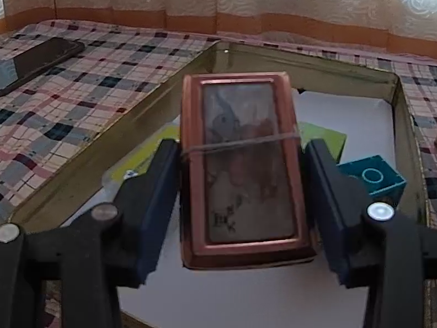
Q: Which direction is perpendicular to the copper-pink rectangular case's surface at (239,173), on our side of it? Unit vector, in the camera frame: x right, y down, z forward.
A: [-0.02, -0.37, -0.93]
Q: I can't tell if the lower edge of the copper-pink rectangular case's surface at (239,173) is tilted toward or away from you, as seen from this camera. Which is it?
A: toward
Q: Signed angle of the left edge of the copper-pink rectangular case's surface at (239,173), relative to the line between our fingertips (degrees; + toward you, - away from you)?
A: 2
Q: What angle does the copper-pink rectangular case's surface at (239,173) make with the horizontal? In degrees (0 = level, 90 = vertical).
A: 28°
